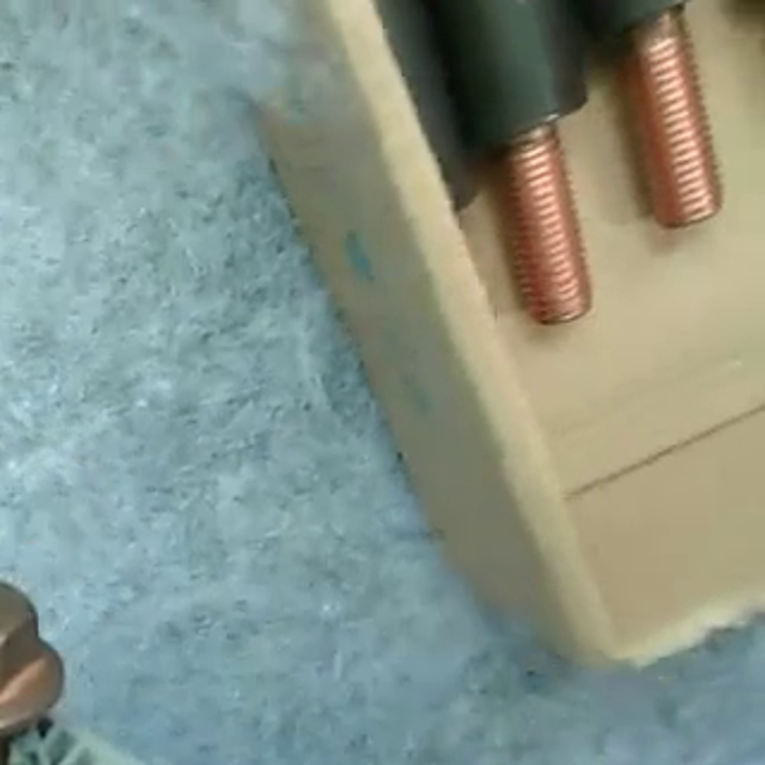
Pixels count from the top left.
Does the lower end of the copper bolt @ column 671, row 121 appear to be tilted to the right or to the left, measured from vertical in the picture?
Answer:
Right.
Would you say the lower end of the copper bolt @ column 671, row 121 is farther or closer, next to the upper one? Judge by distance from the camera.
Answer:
Farther.
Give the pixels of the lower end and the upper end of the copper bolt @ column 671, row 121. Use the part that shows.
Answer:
column 689, row 224 and column 652, row 16
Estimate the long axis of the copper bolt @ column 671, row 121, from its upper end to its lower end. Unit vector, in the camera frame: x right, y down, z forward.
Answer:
[0.27, 0.90, 0.34]
